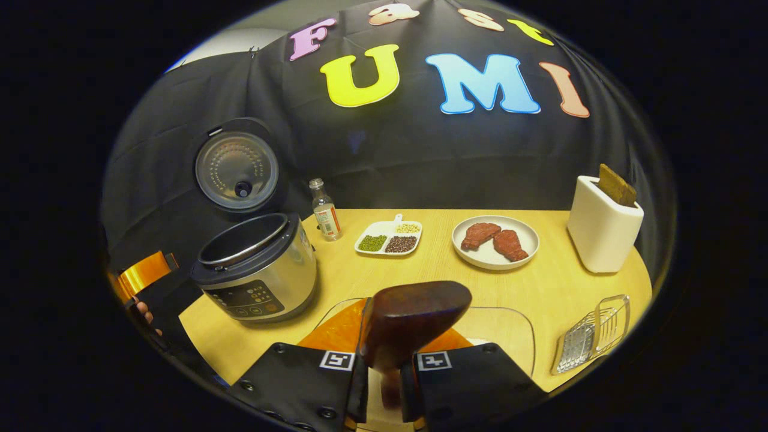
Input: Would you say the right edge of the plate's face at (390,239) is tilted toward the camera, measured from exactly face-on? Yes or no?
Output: yes
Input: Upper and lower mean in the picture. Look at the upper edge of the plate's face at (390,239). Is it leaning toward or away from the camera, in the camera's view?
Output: away
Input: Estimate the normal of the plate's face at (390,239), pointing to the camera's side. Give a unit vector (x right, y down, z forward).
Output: (-0.18, -0.89, -0.42)
